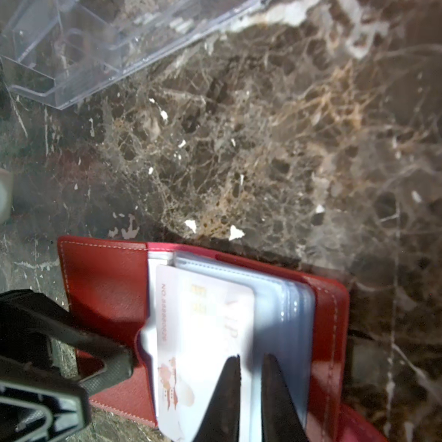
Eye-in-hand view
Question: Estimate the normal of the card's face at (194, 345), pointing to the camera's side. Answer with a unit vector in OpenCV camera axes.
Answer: x=-0.62, y=0.08, z=-0.78

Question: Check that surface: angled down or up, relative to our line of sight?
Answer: Down

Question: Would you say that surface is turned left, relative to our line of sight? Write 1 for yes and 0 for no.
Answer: 1

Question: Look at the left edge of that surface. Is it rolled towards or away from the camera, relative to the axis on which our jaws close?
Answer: Away

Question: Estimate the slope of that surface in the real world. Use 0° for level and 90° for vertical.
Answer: 4 degrees

